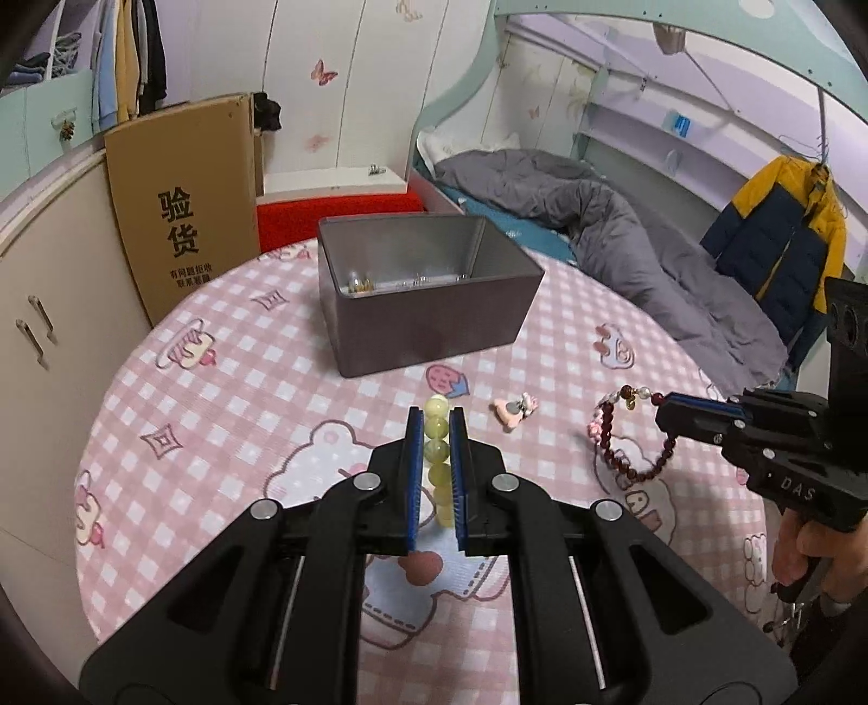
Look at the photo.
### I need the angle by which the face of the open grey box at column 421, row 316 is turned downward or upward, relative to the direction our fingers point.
Downward by 32 deg.

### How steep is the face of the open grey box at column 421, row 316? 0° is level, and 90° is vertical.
90 deg.

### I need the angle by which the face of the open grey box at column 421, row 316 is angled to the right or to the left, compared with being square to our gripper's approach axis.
To the right by 27 deg.

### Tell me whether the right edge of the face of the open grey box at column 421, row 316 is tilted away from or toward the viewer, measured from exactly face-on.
Away from the viewer.

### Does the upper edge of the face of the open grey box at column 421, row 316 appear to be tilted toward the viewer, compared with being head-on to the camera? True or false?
True.

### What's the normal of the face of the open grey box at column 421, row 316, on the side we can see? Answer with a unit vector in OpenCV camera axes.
(0.39, 0.71, -0.58)

